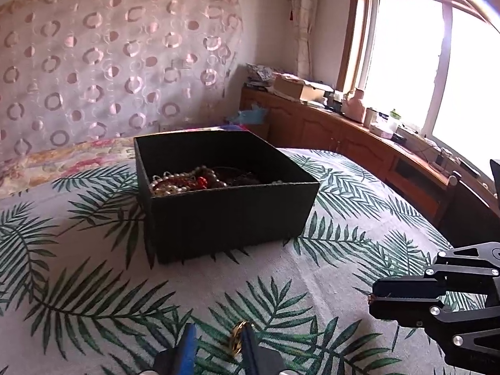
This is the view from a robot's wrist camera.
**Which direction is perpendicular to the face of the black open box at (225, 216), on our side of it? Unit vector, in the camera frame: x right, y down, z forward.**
[0.45, 0.50, -0.74]

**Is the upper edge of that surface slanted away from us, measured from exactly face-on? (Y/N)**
N

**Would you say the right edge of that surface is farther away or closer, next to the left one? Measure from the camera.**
Farther away

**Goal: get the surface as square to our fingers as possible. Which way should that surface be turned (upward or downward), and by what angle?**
Turn it up by 35 deg

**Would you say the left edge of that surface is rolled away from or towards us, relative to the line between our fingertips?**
Towards

